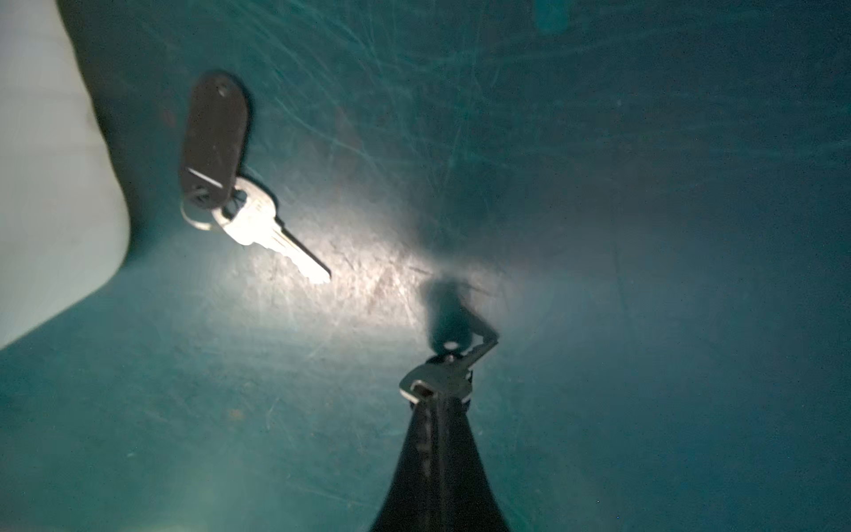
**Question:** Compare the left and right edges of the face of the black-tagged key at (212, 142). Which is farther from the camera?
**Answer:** the left edge

